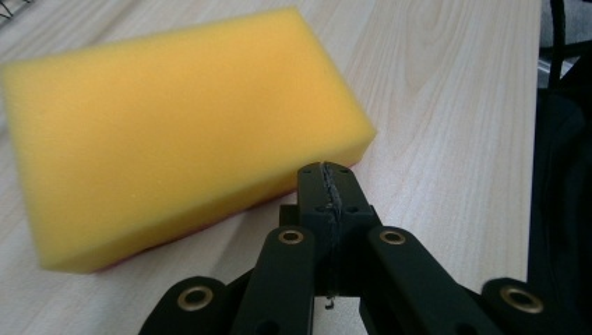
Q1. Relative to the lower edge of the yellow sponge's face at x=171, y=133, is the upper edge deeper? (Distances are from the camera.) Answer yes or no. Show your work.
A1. Normal (right, down, forward): [0.16, -0.38, -0.91]
Result: Yes.

